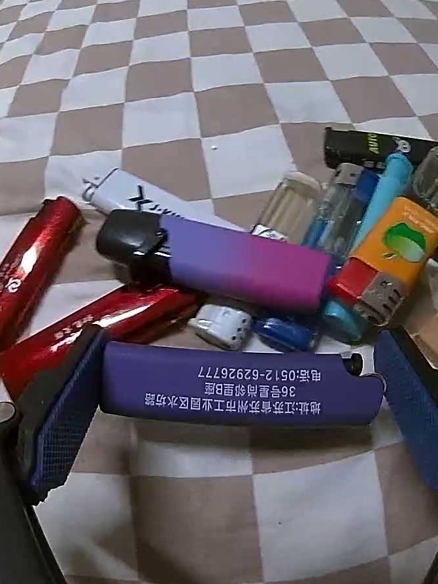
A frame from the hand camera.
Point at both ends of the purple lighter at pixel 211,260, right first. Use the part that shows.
326,288 and 98,230
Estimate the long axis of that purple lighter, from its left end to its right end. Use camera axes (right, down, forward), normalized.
(0.95, 0.25, -0.19)
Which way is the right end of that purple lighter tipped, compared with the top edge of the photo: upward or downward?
downward
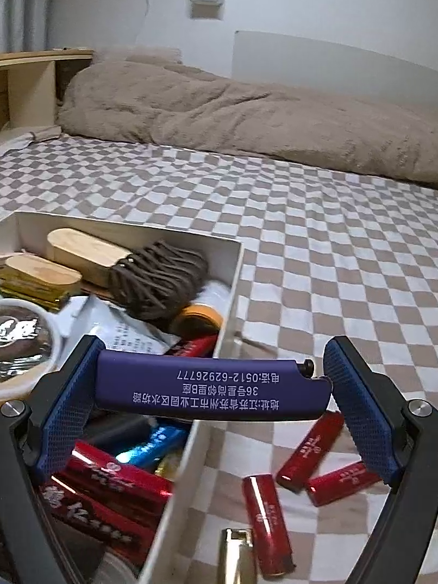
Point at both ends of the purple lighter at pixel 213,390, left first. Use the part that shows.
95,378 and 331,391
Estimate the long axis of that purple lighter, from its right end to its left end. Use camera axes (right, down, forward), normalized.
(-1.00, -0.06, -0.01)
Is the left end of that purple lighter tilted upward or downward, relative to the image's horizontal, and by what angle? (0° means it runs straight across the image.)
3° upward
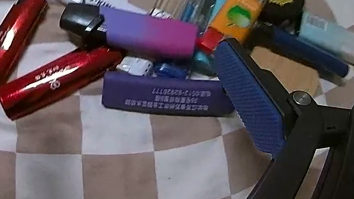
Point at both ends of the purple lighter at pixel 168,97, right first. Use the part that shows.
235,100 and 101,87
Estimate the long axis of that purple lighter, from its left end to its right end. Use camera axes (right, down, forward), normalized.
(0.99, 0.12, 0.12)
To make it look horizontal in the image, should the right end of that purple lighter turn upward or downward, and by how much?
turn it 6° upward
